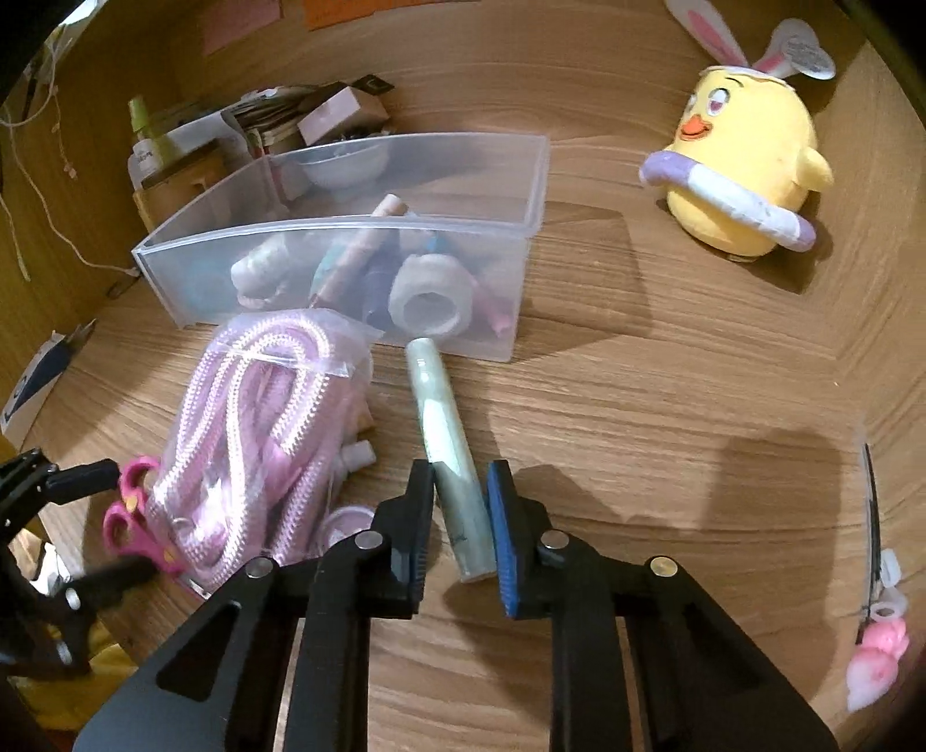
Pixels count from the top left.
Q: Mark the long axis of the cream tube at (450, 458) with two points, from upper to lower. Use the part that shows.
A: (418, 338) and (483, 577)
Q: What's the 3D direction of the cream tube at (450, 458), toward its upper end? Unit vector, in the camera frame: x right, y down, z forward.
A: x=-0.25, y=-0.72, z=0.64
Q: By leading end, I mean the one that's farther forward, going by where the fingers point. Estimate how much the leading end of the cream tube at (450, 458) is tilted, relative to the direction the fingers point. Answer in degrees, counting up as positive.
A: 35
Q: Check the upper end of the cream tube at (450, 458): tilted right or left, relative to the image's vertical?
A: left
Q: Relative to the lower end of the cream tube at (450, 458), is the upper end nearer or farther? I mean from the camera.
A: farther
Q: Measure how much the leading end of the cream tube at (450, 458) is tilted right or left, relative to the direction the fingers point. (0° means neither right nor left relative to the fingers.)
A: left by 17°
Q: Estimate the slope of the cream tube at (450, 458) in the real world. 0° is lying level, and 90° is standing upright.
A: 1°
